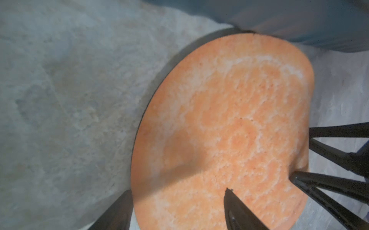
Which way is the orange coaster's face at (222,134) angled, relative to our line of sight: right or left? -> Right.
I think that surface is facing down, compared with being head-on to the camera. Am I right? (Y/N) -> Y
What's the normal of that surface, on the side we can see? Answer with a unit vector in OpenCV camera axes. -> x=0.36, y=0.13, z=-0.92
